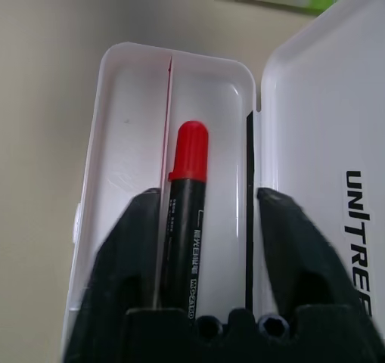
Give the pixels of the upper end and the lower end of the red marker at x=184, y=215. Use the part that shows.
x=194, y=121 and x=174, y=316
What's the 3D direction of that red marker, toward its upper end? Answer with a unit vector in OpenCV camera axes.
(0.09, -0.95, 0.28)
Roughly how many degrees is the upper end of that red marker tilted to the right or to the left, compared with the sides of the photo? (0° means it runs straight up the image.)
6° to the right.
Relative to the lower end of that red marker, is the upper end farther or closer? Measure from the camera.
Farther.
